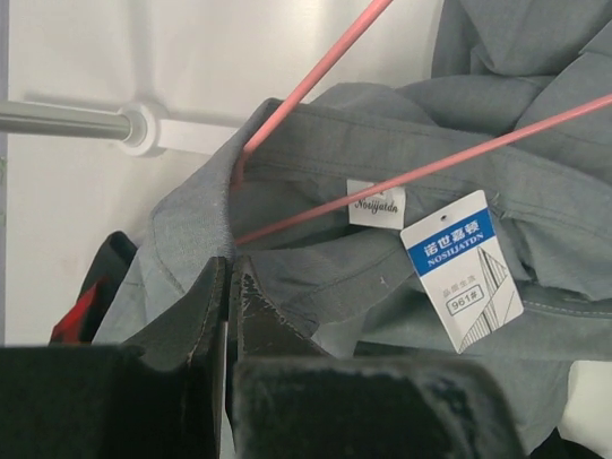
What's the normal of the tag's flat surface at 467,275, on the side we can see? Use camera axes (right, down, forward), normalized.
x=0.24, y=0.30, z=-0.92
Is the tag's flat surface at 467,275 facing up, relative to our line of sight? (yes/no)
no
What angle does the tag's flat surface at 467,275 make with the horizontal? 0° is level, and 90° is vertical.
33°
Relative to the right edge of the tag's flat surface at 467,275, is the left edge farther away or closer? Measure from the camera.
closer
